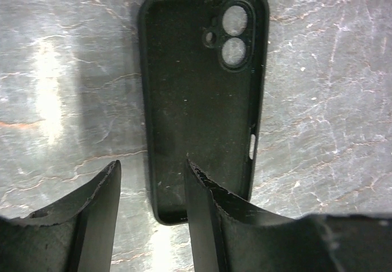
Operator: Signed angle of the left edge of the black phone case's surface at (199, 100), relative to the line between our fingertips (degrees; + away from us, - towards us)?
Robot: -12
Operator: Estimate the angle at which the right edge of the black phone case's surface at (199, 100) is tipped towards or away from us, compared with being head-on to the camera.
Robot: Away by 23 deg.
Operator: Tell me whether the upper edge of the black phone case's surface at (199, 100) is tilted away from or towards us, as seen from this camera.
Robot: Towards.
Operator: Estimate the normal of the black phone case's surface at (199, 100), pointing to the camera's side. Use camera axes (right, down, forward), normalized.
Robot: x=0.36, y=0.36, z=-0.86
